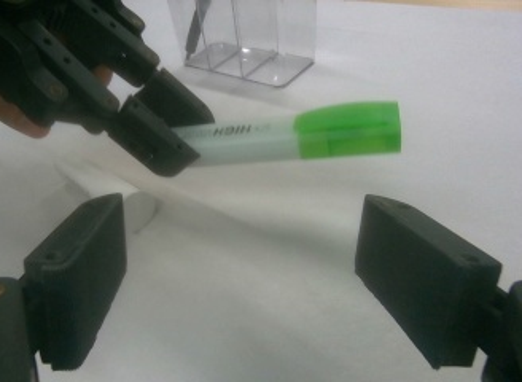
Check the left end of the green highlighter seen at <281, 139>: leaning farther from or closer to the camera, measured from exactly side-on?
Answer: Farther from the camera.
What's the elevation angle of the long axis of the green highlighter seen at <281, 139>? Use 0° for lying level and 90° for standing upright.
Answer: 10 degrees.
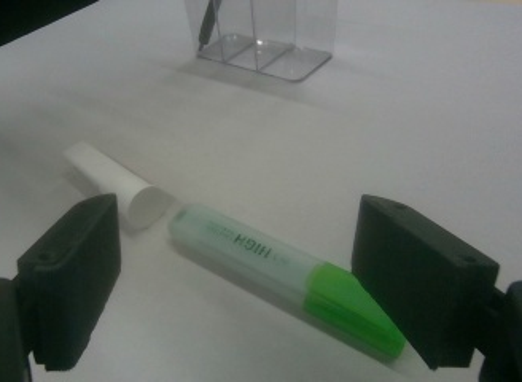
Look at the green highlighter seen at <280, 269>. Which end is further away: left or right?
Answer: The left end.
